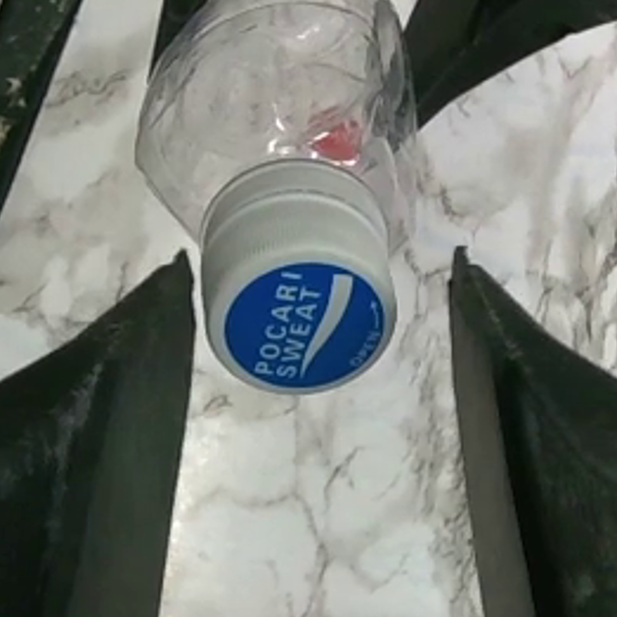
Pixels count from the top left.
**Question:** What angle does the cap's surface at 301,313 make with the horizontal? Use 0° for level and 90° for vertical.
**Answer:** 31°.

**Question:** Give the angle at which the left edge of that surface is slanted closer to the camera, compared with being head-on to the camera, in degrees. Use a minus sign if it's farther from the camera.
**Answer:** 7

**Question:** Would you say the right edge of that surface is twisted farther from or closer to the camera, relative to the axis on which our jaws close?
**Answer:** Farther.

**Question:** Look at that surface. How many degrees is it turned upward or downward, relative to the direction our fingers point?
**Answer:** 22° up.

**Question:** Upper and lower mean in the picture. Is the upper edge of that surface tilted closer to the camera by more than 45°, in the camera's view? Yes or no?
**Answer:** No.

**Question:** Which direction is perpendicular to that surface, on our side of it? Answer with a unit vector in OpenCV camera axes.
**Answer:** (0.10, 0.58, -0.81)

